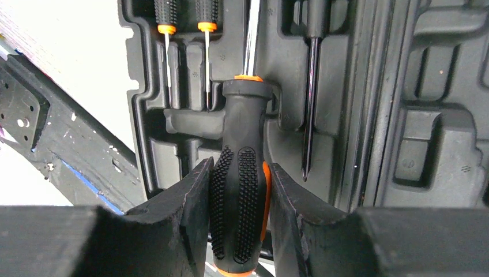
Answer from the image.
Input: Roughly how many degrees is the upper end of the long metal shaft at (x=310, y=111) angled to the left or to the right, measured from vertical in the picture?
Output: 4° right
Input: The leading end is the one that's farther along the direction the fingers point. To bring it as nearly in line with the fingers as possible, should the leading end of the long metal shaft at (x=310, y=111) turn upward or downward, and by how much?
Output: turn it 59° down
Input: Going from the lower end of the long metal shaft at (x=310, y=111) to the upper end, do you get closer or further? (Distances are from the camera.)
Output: closer
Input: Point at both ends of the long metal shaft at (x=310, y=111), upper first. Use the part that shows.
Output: (x=315, y=37) and (x=305, y=181)
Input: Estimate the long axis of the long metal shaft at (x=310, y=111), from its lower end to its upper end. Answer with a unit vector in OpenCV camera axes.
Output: [-0.01, -0.94, -0.33]
